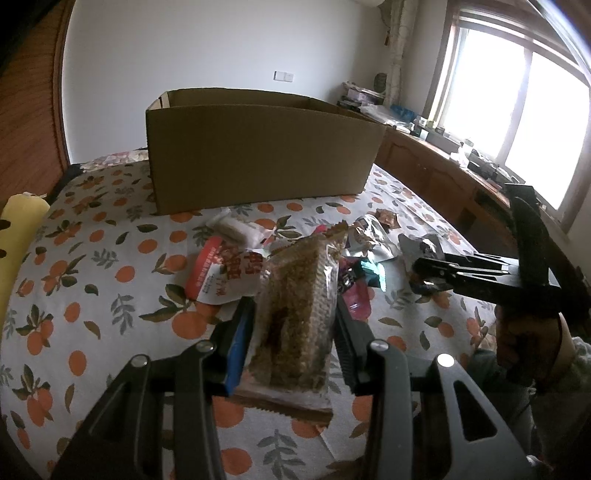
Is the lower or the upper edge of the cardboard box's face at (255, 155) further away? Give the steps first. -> Normal (right, down, forward): x=0.43, y=0.68, z=-0.60
Result: The lower edge.
